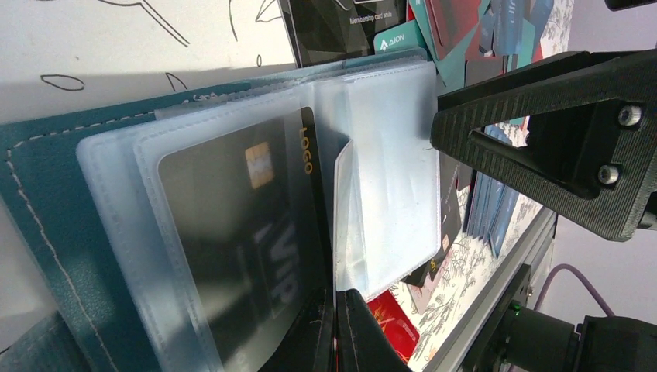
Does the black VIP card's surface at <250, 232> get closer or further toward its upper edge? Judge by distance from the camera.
closer
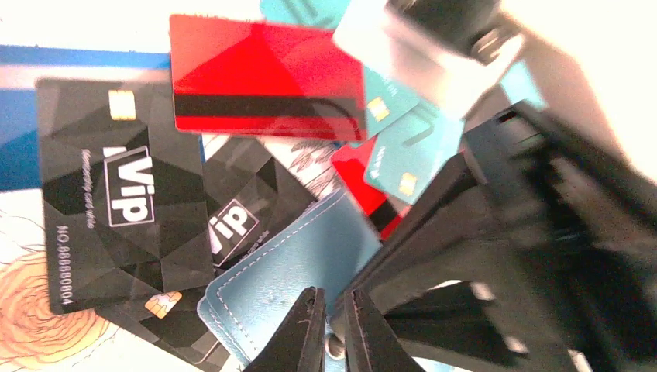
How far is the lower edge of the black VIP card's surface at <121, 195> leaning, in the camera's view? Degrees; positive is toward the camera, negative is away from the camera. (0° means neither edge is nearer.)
7
